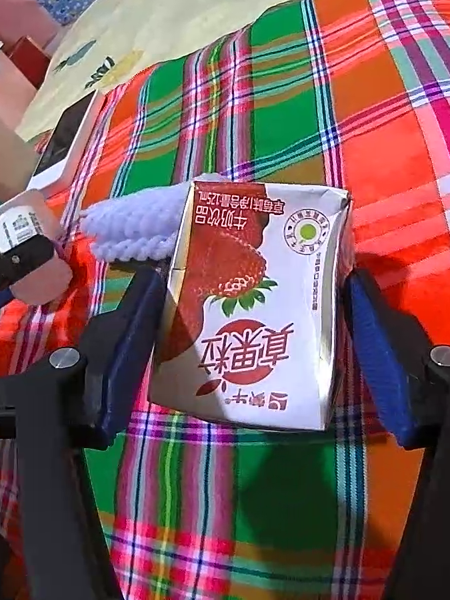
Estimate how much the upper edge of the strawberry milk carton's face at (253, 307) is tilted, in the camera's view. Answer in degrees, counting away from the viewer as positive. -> 12
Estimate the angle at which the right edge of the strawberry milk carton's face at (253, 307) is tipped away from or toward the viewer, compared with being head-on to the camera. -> 10 degrees toward
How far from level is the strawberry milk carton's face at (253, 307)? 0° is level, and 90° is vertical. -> 23 degrees
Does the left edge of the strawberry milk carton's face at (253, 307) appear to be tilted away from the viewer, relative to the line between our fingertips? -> yes
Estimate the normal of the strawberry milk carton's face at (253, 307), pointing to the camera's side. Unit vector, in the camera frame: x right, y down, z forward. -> [-0.23, -0.22, -0.95]
